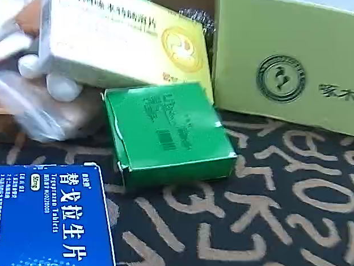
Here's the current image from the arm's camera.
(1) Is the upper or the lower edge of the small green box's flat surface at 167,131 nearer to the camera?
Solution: The lower edge.
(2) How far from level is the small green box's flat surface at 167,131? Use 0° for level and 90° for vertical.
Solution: 16°.
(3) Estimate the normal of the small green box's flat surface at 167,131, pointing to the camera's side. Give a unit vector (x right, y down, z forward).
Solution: (0.12, -0.64, -0.76)
